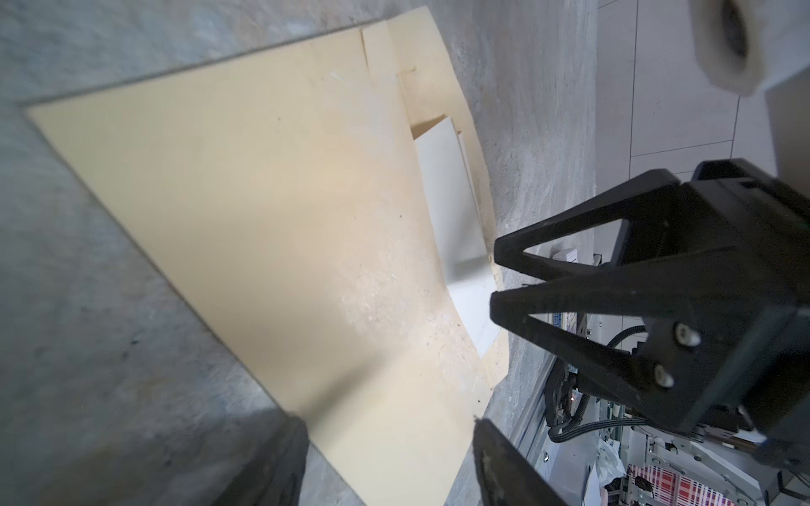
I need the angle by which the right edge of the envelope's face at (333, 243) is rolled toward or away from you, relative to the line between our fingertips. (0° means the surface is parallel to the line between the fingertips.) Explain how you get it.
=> Normal (right, down, forward): (0.75, 0.03, -0.66)
Line between the fingertips: (1.00, 0.00, 0.06)
Result: away from me by 45°
